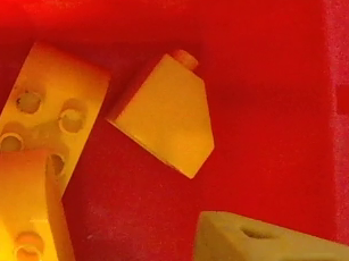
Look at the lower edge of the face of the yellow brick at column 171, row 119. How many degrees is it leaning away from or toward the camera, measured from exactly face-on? 4 degrees away from the camera.
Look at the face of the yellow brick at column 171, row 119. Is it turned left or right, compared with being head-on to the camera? Right.
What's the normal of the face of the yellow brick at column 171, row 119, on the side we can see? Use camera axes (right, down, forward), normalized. x=0.24, y=0.09, z=-0.97
